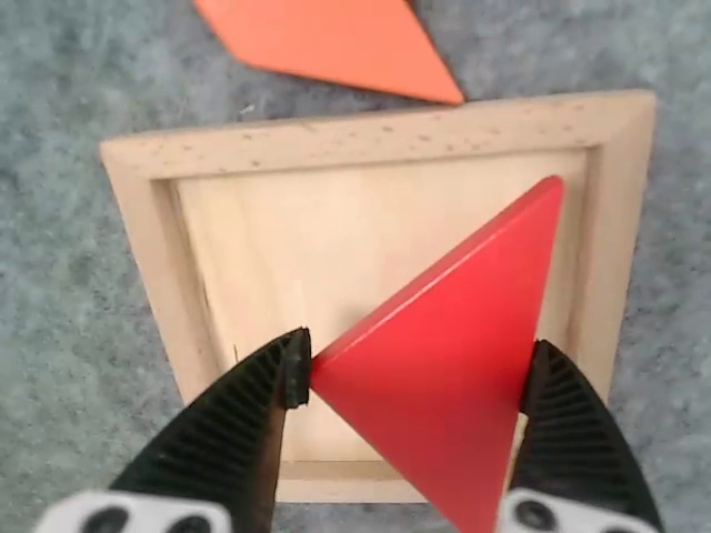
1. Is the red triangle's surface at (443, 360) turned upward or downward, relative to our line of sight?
Downward
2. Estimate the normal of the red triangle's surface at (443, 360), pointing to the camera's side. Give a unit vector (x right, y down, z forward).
(0.05, 0.39, -0.92)
